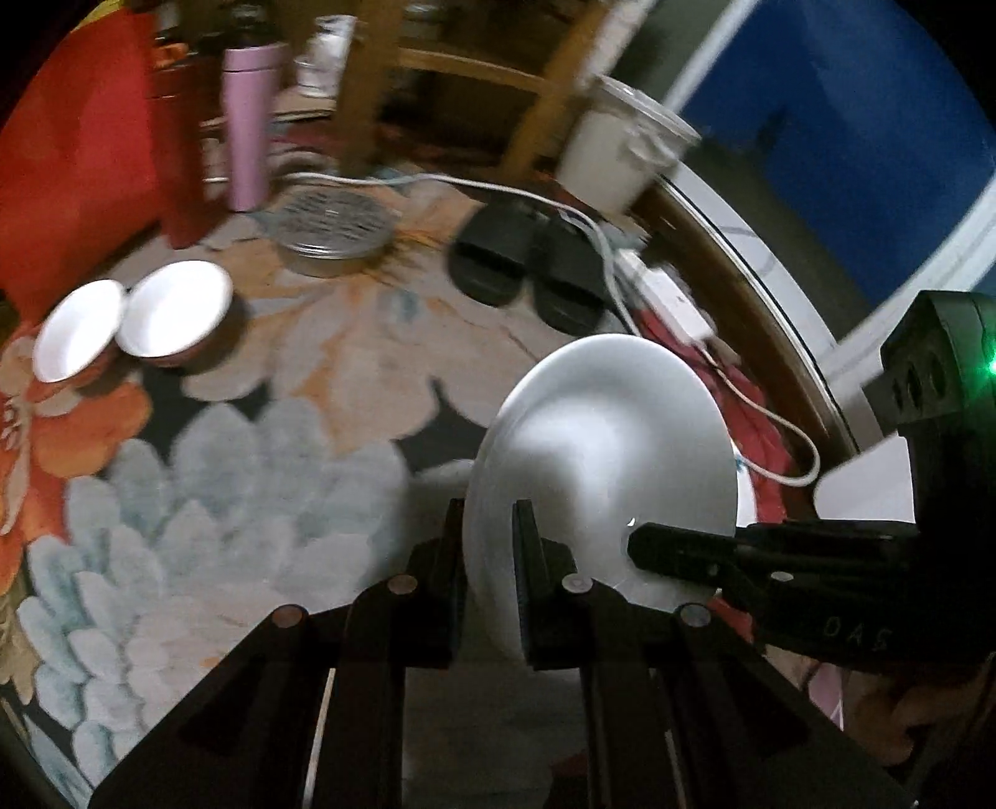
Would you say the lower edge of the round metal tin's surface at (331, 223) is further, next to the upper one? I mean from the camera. no
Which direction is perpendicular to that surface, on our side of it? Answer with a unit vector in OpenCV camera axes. [0.34, -0.50, -0.80]
